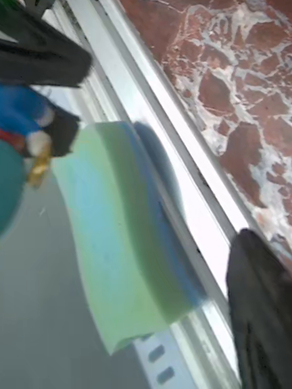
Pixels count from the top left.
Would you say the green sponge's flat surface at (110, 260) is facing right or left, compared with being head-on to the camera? Left
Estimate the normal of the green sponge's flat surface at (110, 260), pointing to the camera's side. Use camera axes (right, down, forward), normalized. x=-0.69, y=0.20, z=-0.69
